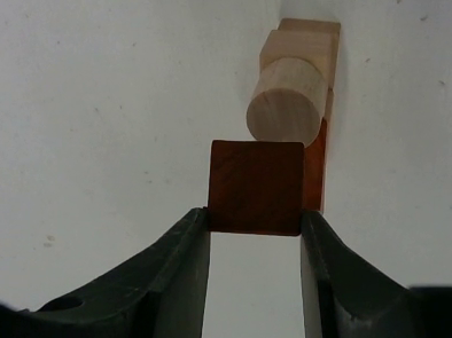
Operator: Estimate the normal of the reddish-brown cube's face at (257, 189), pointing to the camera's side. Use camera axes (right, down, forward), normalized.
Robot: [-0.17, -0.06, -0.98]
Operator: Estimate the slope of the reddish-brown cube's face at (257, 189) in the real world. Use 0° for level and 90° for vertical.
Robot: 40°.
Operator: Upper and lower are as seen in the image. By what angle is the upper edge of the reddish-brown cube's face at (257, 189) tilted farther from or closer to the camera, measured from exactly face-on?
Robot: 1° farther from the camera.
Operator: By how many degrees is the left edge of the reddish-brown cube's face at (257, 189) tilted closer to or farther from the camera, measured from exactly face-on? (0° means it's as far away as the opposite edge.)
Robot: 6° farther from the camera.
